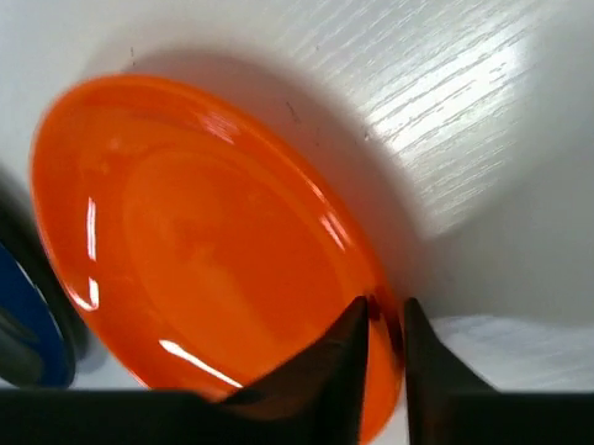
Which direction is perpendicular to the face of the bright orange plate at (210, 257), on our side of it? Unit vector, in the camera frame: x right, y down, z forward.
[-0.55, 0.45, -0.70]
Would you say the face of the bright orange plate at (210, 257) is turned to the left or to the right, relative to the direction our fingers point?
to the left
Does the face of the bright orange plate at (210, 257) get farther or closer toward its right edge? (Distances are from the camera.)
closer
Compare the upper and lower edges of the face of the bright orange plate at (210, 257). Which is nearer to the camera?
the upper edge
